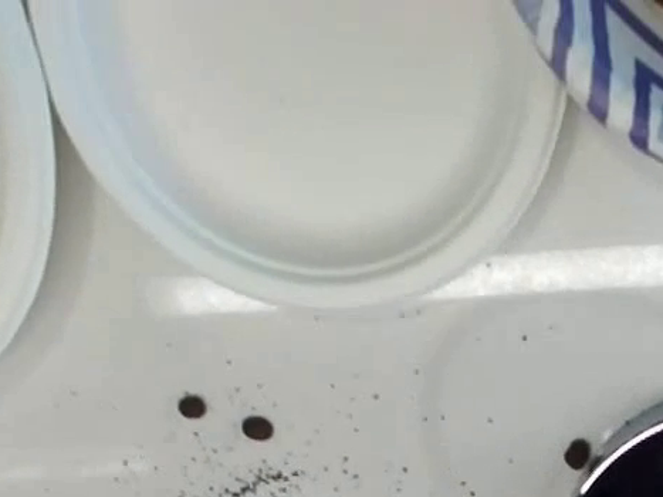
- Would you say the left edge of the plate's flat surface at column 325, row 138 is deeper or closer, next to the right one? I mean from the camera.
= Deeper
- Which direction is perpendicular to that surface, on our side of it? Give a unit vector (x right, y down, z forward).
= [-0.32, 0.19, -0.93]
